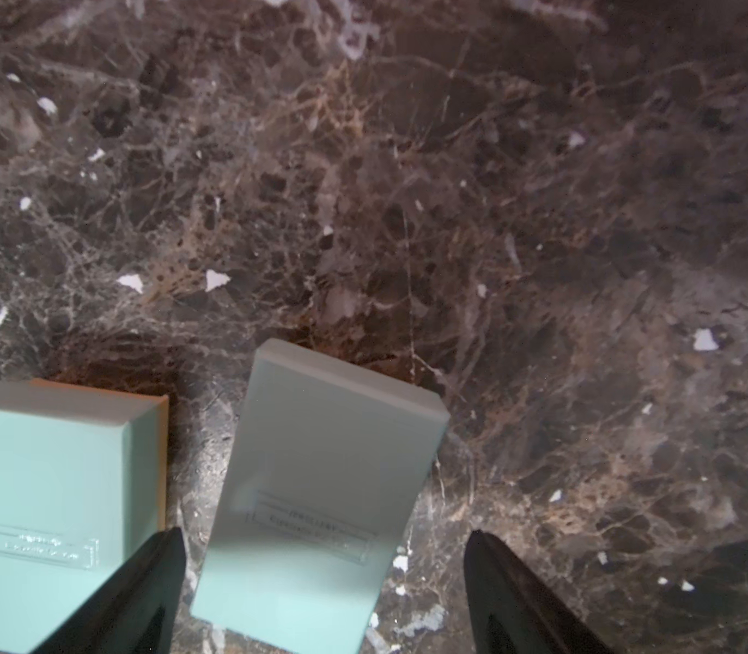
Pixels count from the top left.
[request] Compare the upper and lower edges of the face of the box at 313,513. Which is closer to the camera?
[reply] upper
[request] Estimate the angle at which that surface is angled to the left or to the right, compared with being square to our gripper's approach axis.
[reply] 3 deg left
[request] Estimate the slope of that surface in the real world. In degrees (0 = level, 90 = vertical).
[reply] 1 deg
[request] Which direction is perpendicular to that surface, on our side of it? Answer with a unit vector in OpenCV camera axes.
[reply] (0.07, 0.16, -0.98)
